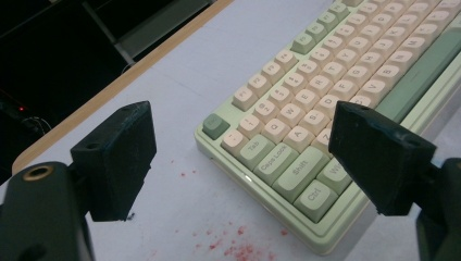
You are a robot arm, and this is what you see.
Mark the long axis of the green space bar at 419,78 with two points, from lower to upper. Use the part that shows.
387,117 and 459,30

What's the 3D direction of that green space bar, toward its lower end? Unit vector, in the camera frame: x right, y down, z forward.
(-0.70, 0.68, -0.23)

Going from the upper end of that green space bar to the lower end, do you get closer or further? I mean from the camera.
Closer

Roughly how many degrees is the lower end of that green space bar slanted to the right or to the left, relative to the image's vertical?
Left by 40°

